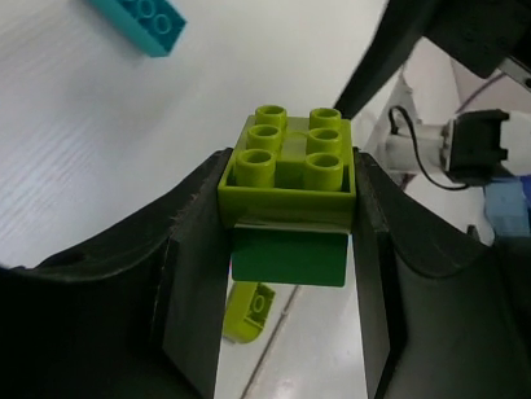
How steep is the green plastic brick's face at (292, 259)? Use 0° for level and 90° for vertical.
66 deg

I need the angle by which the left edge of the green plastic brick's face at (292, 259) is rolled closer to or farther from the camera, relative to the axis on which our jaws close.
4 deg farther

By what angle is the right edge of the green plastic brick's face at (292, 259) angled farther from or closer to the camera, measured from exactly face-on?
8 deg closer

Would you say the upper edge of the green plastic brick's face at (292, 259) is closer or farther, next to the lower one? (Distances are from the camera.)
closer

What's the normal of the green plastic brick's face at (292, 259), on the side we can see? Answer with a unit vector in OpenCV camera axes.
(-0.14, 0.60, -0.79)

